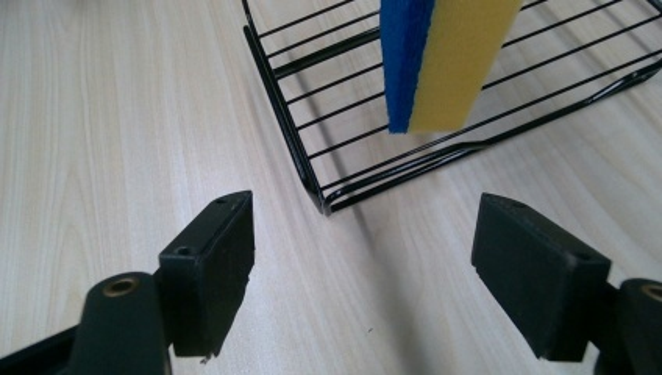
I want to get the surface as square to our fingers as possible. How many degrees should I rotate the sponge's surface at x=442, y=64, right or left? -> Turn it 5 degrees left.
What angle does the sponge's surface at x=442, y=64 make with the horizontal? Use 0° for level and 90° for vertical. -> 83 degrees.
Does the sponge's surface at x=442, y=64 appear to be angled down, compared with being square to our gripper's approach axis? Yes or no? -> Yes.
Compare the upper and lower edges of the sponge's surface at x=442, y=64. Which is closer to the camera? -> Upper.
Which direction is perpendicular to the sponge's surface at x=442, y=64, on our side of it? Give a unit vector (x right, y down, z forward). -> x=0.06, y=0.88, z=-0.48
